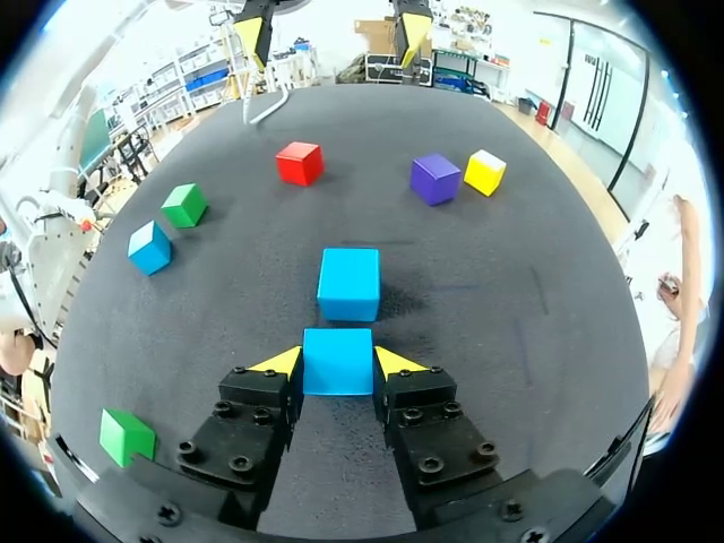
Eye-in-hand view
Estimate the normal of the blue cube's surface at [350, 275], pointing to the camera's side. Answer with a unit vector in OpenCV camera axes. (0.00, -0.52, -0.85)
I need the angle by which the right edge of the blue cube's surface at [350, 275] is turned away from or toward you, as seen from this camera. 3° toward me
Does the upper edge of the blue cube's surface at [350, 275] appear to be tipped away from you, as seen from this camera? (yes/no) yes
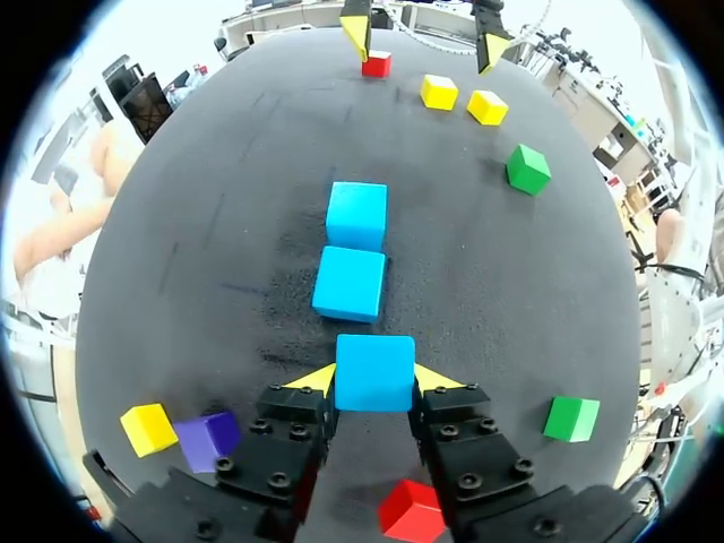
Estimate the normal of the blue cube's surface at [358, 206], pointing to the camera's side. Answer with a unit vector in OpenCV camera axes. (0.03, -0.33, -0.94)
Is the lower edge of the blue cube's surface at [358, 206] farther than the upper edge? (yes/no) no
